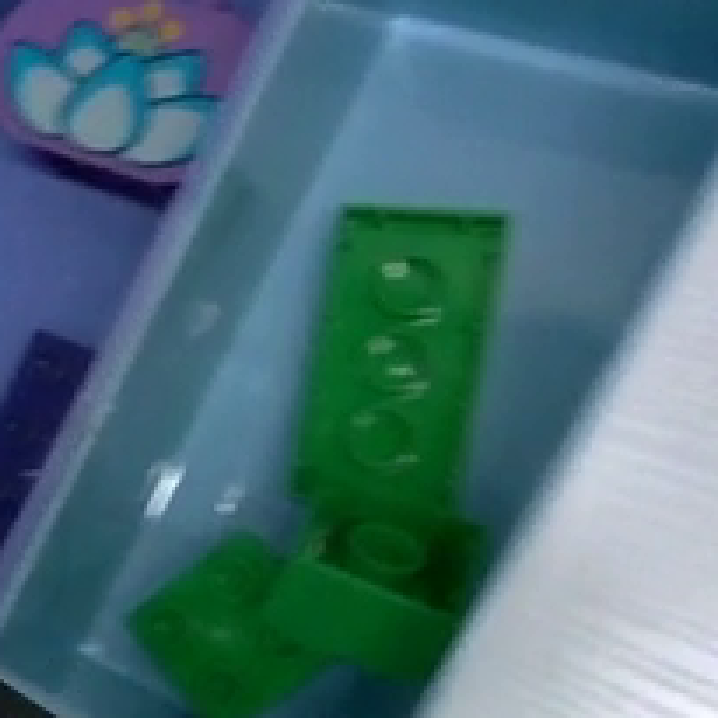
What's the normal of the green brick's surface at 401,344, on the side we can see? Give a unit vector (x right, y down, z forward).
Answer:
[-0.10, -0.22, -0.97]
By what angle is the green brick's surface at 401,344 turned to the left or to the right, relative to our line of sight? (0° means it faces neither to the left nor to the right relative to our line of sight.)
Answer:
5 degrees left
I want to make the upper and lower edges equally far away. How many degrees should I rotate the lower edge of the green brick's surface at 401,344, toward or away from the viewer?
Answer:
turn it 13 degrees away from the viewer
